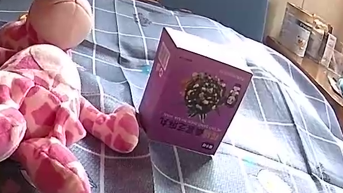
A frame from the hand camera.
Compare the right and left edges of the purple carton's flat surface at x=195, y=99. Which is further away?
the right edge
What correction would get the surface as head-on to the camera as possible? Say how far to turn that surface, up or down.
turn it up by 31°
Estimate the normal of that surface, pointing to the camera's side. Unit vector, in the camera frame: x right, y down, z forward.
x=0.21, y=0.50, z=-0.84
